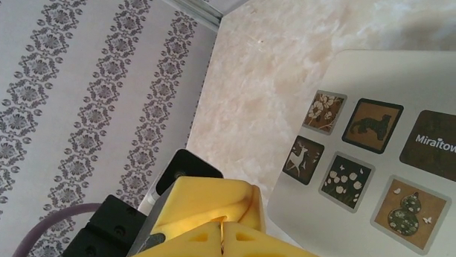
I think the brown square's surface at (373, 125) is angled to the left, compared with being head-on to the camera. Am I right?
yes
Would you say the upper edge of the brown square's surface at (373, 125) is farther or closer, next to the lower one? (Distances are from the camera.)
farther
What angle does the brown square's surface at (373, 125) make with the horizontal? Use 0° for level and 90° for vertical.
1°
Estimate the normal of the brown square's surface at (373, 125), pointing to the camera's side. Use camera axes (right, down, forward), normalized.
x=-0.80, y=-0.31, z=-0.52
